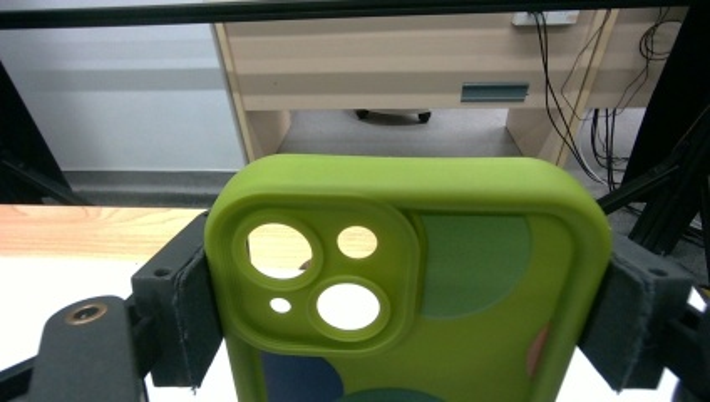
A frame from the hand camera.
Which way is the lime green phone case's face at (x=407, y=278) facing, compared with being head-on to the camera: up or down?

Down.

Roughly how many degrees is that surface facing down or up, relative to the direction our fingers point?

6 deg down.

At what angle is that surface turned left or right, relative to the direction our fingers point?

2 deg left.

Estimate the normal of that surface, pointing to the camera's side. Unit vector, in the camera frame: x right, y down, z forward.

(-0.03, 0.40, -0.92)

